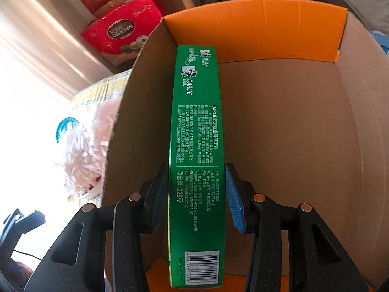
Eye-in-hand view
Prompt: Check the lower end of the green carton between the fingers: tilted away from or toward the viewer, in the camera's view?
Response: Toward.

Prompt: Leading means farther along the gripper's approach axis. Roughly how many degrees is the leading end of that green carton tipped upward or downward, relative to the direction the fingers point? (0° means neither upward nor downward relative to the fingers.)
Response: Up by 54 degrees.

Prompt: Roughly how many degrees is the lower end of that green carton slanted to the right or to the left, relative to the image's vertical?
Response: 0 degrees.

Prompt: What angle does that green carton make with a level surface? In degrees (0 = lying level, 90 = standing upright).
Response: 0 degrees.

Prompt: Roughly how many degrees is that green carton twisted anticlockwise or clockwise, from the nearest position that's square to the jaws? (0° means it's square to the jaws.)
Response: Anticlockwise by 1 degree.

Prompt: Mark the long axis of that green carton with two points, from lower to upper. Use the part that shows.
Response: (x=198, y=288) and (x=196, y=45)

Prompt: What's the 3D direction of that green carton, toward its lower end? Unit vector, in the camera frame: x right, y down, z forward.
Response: x=0.00, y=0.97, z=-0.24

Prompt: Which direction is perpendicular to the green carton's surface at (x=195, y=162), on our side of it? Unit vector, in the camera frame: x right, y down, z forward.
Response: x=0.03, y=-0.24, z=-0.97

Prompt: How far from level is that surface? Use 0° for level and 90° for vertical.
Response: 22 degrees.

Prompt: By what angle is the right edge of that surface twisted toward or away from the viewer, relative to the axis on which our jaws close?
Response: Away by 2 degrees.

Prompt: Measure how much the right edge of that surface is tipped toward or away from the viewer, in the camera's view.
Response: Away by 2 degrees.

